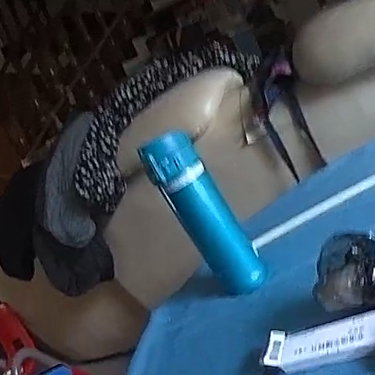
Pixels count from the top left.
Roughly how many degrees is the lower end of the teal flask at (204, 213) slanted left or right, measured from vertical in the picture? right by 31°
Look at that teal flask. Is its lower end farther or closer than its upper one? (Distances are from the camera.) farther
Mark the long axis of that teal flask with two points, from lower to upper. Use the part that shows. (253, 291) and (159, 134)
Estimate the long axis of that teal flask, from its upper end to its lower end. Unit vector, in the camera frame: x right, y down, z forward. [0.51, 0.83, 0.23]
